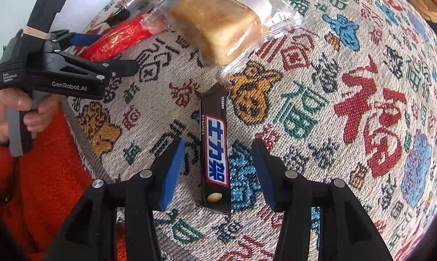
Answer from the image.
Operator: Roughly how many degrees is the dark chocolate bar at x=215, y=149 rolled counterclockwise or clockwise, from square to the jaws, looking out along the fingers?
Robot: Counterclockwise by 3 degrees.
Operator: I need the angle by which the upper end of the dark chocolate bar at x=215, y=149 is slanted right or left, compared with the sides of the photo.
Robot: Left by 3 degrees.
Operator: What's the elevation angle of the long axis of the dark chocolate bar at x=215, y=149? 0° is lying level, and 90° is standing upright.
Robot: 1 degree.
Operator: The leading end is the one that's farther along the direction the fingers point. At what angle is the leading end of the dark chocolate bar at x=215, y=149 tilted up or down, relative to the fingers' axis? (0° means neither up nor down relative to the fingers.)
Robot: Up by 53 degrees.
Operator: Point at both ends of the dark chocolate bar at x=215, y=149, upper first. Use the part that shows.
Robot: x=212, y=83 and x=218, y=214
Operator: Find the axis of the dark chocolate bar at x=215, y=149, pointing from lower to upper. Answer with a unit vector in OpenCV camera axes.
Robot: (-0.05, -0.98, 0.19)
